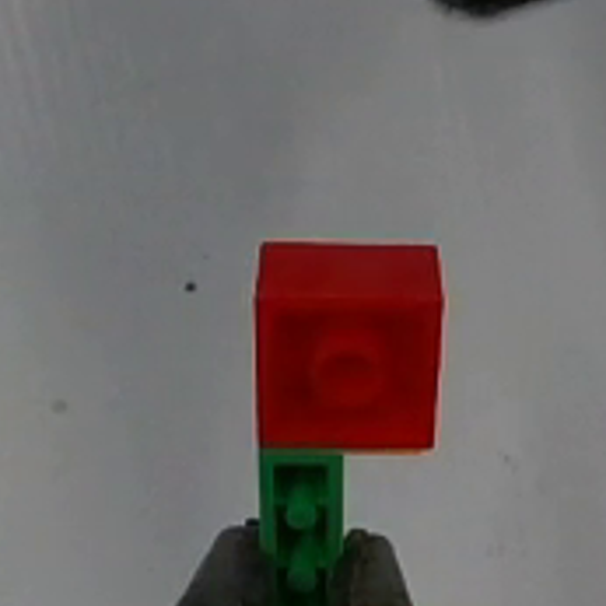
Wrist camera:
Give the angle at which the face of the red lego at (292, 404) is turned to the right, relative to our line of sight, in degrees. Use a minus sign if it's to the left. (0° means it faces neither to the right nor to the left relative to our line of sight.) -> -6
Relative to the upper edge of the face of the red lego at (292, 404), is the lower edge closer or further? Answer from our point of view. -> Further.
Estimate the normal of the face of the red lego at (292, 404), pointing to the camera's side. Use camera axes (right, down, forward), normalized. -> (-0.08, 0.47, -0.88)
